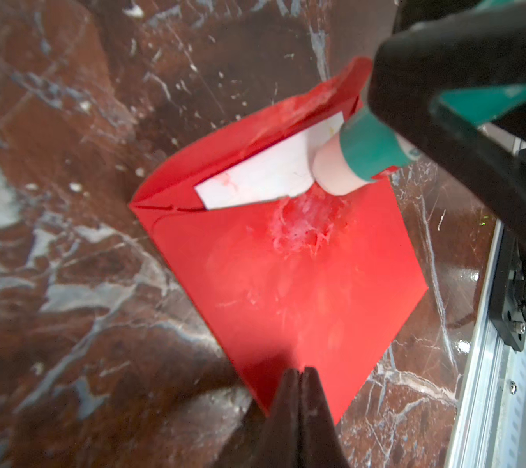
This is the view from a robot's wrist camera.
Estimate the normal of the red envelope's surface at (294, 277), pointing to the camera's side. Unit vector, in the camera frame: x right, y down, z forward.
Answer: x=0.48, y=-0.03, z=-0.88
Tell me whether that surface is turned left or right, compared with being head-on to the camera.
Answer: Right.
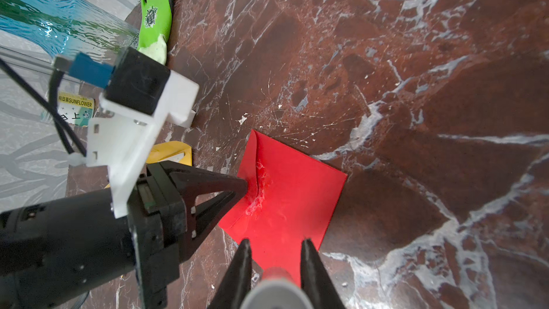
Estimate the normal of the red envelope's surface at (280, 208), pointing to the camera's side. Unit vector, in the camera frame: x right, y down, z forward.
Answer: x=-0.52, y=-0.10, z=-0.85
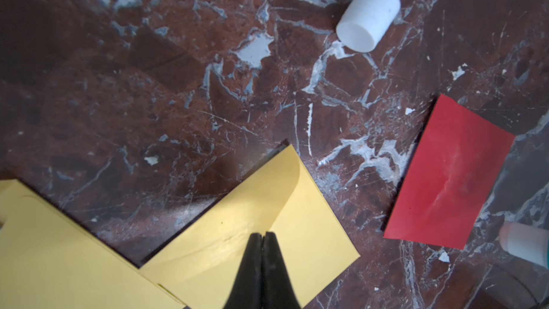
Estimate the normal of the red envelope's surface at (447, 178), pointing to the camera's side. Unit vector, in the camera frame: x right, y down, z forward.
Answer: x=0.34, y=0.31, z=-0.89
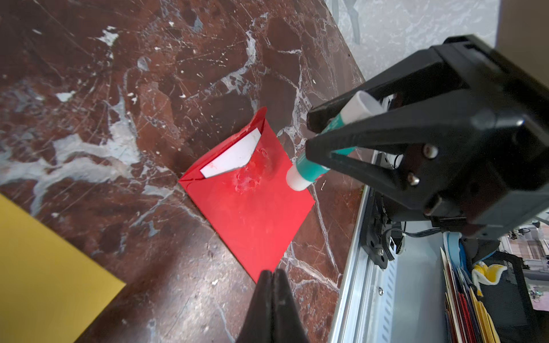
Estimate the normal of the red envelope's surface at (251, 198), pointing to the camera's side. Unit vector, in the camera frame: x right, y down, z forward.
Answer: x=0.67, y=-0.19, z=-0.72
